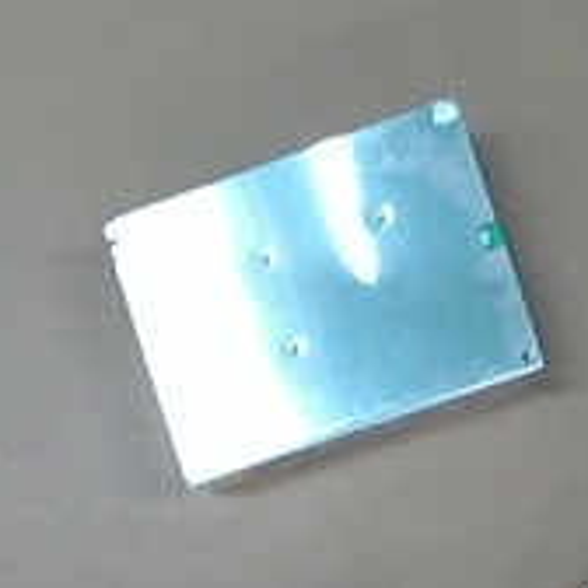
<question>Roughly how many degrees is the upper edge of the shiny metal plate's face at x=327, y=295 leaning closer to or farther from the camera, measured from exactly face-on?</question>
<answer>farther from the camera by 10°</answer>
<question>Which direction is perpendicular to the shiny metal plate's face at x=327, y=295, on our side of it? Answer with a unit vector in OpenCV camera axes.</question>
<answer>(-0.08, -0.17, -0.98)</answer>
